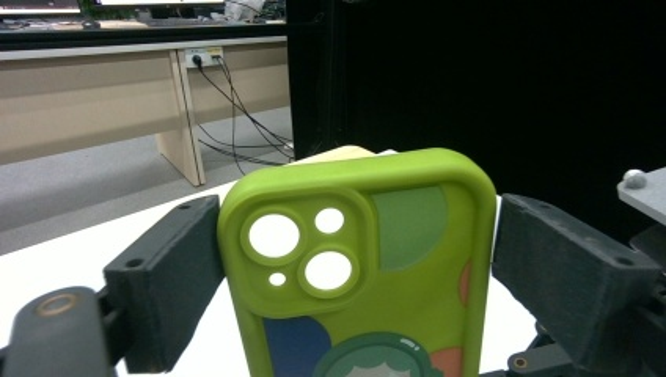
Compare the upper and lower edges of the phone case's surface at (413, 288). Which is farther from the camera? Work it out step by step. Normal (right, down, forward): [0.07, 0.27, -0.96]
Result: The lower edge
